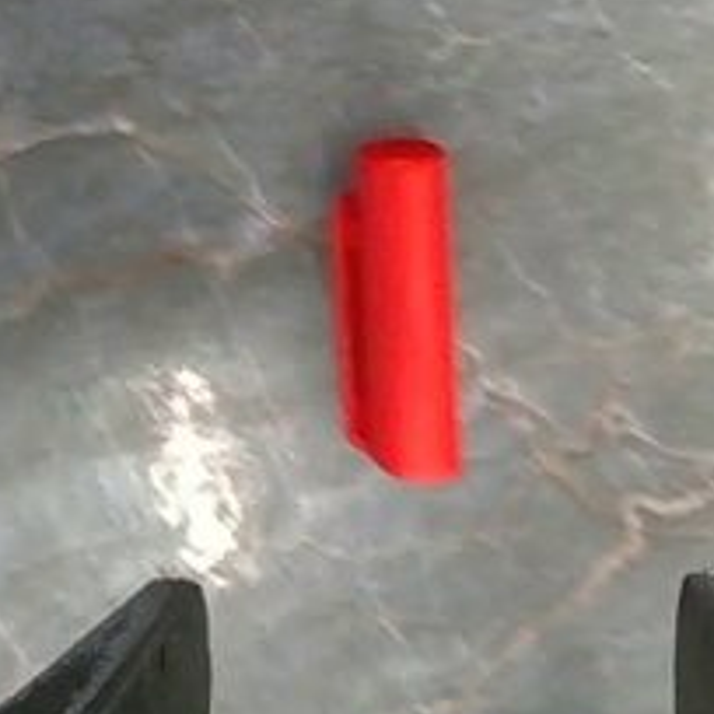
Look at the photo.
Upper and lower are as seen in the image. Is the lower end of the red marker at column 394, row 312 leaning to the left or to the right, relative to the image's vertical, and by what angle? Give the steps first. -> Ends: lower column 407, row 483; upper column 381, row 138
Result: 4° to the right
